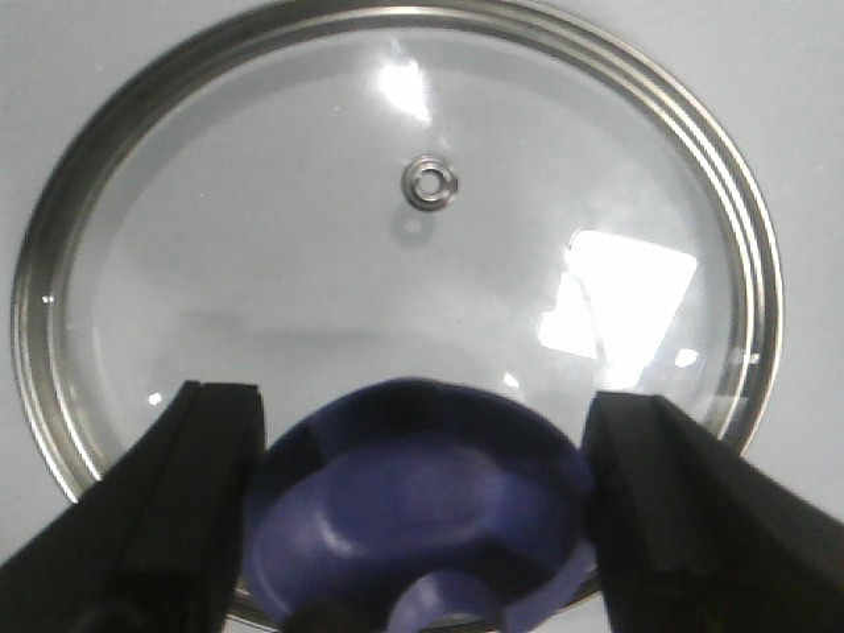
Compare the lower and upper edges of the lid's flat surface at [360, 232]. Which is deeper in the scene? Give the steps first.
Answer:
Normal (right, down, forward): x=0.03, y=0.42, z=-0.91
Result: lower
